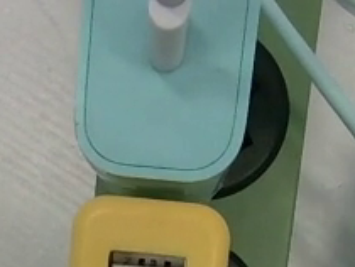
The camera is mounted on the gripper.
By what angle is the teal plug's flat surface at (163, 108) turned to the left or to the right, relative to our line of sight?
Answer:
1° right
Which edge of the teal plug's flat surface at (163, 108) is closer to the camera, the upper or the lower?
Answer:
lower
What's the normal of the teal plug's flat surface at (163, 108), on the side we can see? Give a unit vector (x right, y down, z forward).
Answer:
x=0.04, y=-0.27, z=-0.96
